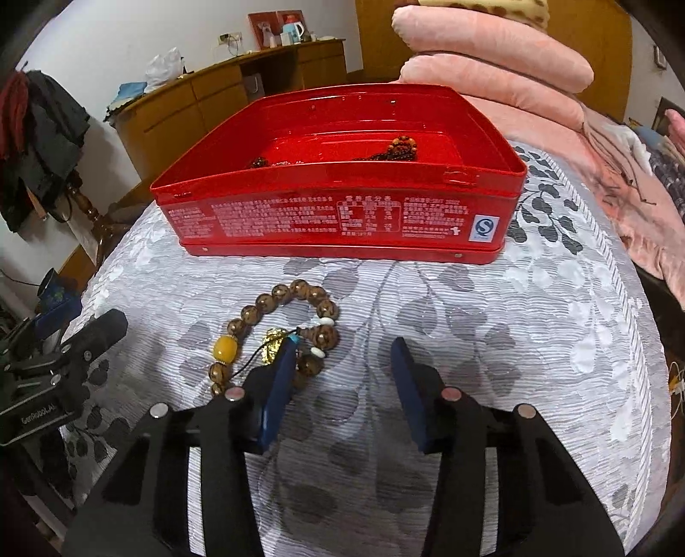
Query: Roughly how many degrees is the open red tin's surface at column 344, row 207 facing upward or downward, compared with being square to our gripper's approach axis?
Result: 38° down.
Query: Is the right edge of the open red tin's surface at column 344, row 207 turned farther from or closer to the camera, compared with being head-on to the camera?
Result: Closer.
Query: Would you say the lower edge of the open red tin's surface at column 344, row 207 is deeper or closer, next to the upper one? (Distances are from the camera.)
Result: Deeper.
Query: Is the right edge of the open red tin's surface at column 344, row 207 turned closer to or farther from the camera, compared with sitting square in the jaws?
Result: Closer.
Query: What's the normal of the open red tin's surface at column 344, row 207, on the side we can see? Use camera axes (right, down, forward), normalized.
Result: (-0.14, 0.78, -0.60)
